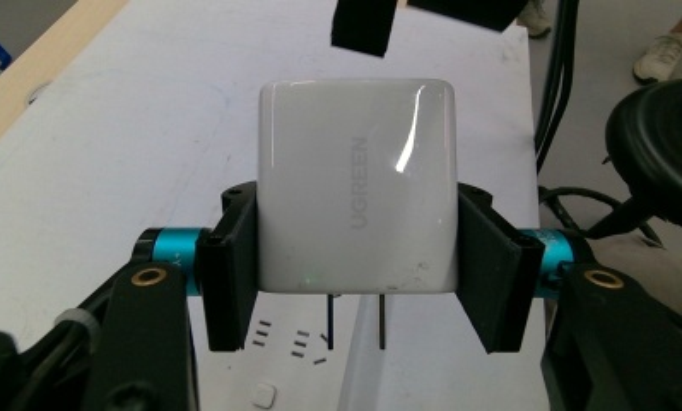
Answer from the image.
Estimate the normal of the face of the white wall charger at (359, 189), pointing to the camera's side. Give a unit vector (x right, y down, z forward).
(0.03, -0.02, -1.00)

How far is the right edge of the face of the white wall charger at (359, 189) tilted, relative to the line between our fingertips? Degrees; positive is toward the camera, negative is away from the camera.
1

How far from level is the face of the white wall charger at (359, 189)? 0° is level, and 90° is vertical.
31 deg

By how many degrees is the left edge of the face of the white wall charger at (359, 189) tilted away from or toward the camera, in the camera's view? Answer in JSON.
{"direction": "toward", "degrees": 5}

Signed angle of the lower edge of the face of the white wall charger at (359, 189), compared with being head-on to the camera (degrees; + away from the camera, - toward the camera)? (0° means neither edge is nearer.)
-3

